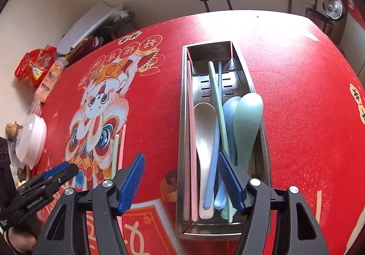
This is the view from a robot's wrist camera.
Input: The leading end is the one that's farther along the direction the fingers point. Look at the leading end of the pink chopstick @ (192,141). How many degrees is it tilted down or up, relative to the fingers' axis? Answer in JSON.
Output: {"direction": "up", "degrees": 52}
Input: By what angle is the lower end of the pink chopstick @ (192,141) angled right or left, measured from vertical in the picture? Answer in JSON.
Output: {"direction": "right", "degrees": 2}
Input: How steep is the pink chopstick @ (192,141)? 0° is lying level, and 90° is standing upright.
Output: 4 degrees
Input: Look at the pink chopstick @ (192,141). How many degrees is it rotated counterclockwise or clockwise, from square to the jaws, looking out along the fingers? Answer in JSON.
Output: {"direction": "counterclockwise", "degrees": 1}
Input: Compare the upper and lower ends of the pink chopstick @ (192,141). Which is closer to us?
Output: lower
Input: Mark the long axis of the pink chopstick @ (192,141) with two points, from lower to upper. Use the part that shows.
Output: (194,221) and (188,60)
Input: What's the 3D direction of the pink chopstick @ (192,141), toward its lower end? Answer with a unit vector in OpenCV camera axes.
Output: (0.02, 0.94, -0.35)
